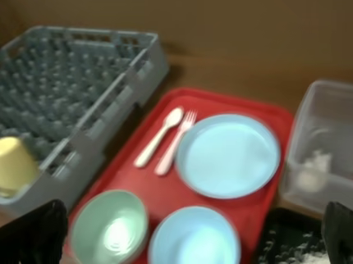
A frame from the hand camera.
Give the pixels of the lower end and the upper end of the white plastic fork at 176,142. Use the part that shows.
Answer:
158,175 and 193,110
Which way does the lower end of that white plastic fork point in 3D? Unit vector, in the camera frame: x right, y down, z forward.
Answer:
(-0.42, 0.74, -0.53)
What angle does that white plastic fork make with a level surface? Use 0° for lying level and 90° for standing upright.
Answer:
0°.
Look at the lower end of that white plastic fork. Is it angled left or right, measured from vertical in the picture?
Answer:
Left.
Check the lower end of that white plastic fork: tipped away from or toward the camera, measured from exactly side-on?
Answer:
Toward the camera.
